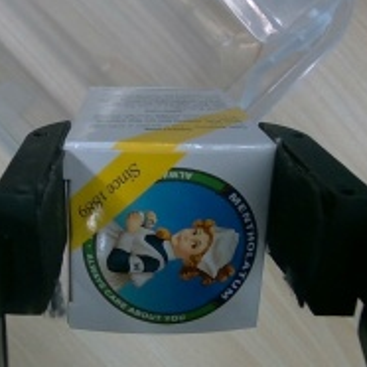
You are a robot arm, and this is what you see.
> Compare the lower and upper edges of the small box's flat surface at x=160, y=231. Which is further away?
Lower
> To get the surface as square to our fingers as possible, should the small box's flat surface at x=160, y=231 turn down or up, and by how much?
Turn it 8 degrees down
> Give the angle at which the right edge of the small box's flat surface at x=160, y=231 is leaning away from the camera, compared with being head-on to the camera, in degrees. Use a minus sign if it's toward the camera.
4
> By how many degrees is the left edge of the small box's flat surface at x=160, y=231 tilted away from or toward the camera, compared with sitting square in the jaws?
1 degree away
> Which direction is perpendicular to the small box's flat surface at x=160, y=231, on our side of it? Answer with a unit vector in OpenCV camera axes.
[0.11, 0.29, -0.95]
